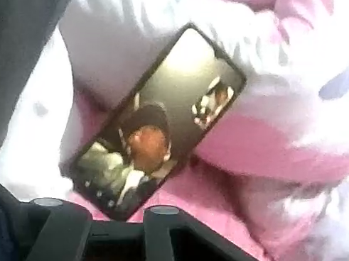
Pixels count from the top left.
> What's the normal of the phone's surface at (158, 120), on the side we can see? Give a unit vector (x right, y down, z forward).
x=0.28, y=0.29, z=-0.91
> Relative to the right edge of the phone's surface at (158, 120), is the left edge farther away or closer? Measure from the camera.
Closer
